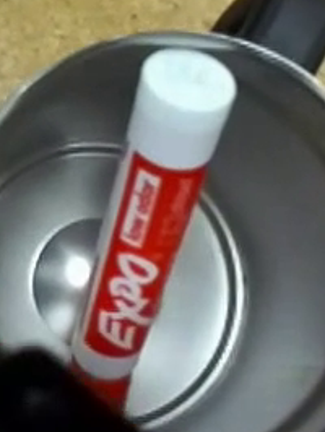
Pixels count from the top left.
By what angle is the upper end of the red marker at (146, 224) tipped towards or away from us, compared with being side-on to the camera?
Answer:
46 deg towards
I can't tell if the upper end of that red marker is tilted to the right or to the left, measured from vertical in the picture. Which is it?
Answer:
right
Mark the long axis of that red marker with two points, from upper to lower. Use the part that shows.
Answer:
(196, 51) and (94, 402)
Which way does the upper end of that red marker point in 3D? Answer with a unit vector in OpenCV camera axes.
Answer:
(0.21, -0.69, -0.69)
